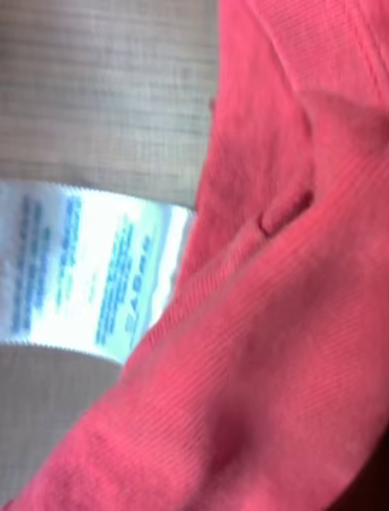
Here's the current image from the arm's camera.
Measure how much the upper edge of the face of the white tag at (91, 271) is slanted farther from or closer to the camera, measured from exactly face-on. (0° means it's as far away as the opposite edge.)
5 degrees closer to the camera
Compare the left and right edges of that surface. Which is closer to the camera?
The right edge
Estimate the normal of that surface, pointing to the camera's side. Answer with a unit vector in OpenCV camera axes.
(-0.45, 0.05, -0.89)
